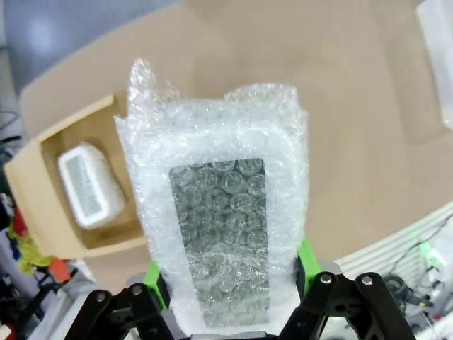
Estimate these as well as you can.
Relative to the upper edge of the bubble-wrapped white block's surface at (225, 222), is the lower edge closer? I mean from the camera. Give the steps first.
Normal (right, down, forward): (0.04, 0.33, -0.94)
Result: No

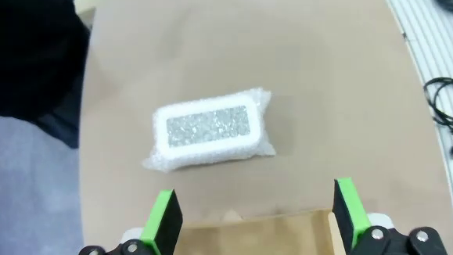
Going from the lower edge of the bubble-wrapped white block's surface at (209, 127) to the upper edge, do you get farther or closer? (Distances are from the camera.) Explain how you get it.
Normal (right, down, forward): (-0.10, -0.30, -0.95)
Result: Farther

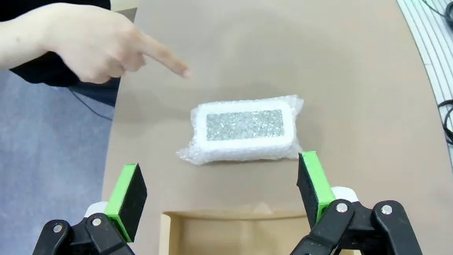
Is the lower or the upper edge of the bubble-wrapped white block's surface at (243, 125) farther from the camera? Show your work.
Normal (right, down, forward): (-0.09, -0.37, -0.92)
Result: Upper

